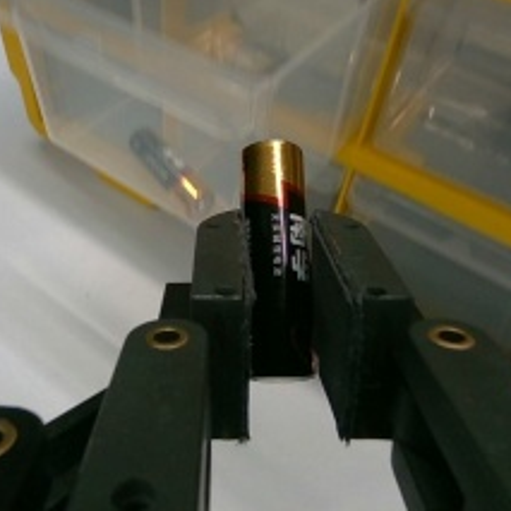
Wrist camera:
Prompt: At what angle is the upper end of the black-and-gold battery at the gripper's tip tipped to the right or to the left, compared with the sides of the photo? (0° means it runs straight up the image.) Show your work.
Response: Ends: upper (269, 141); lower (288, 376)
Result: to the left by 5°

